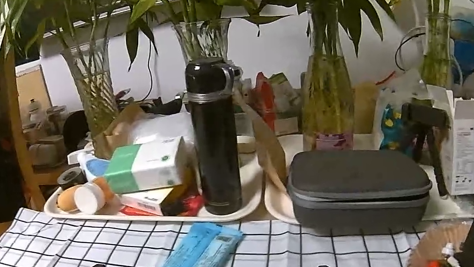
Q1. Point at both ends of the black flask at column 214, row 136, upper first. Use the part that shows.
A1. column 204, row 58 and column 224, row 215

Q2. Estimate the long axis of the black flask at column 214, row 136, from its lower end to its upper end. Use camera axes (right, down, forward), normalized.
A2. (-0.08, -0.91, -0.40)

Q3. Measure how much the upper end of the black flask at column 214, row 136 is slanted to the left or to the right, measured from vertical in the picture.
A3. Left by 7 deg.

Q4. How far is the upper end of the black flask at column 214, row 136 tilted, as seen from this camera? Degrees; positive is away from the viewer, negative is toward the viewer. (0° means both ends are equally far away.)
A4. -25

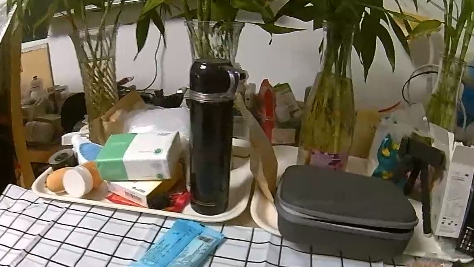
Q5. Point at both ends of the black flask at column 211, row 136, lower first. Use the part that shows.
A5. column 208, row 215 and column 214, row 58

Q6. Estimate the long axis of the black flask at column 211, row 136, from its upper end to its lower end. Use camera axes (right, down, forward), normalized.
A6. (-0.08, 0.91, 0.40)

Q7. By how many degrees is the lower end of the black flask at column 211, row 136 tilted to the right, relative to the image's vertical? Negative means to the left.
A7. -2

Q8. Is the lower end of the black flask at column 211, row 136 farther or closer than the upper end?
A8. Farther.

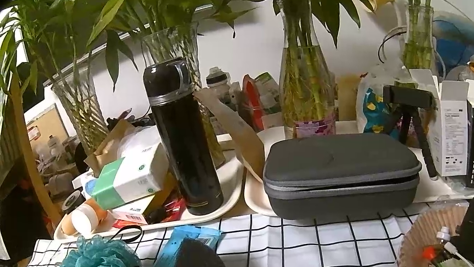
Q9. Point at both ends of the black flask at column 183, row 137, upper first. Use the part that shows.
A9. column 162, row 61 and column 209, row 213

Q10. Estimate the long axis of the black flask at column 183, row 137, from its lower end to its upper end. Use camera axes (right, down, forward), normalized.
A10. (-0.19, -0.90, -0.39)

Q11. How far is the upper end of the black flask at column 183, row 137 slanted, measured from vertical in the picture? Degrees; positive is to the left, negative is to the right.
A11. 17

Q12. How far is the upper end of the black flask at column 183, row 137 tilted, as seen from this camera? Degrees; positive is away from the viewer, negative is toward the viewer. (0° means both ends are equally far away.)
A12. -22

